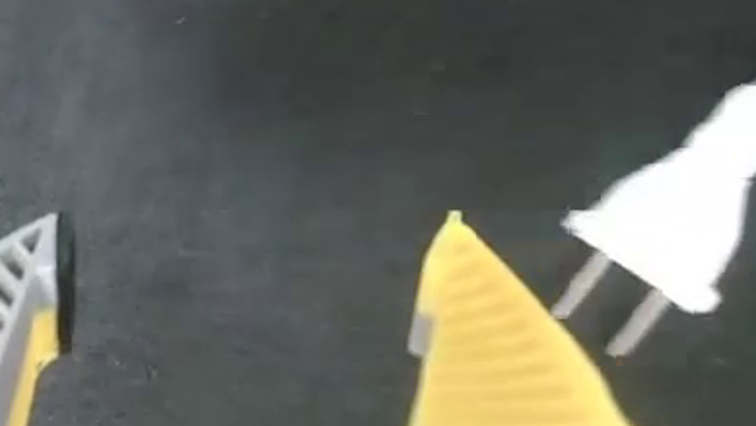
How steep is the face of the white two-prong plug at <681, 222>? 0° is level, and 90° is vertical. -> 1°.
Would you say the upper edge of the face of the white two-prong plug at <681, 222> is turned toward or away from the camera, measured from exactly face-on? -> Toward the camera.
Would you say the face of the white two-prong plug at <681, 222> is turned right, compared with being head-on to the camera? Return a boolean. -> True
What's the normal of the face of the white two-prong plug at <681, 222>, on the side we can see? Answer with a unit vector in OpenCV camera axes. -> (0.25, 0.42, -0.87)
